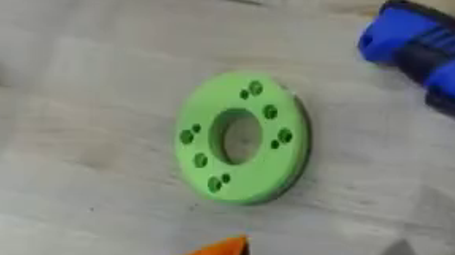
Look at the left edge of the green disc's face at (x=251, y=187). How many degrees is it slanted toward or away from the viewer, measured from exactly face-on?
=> 23° away.
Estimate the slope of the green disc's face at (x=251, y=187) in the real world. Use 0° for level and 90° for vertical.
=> 1°.
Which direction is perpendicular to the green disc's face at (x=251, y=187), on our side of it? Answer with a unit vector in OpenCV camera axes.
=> [-0.42, -0.20, -0.88]
